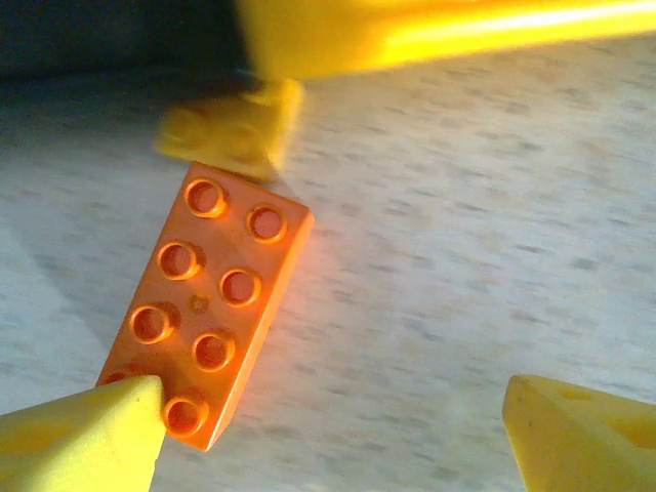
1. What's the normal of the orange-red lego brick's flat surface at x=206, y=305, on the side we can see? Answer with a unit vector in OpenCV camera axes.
(-0.03, -0.08, -1.00)
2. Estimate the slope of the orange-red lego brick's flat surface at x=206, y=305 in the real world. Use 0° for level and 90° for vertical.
1°.
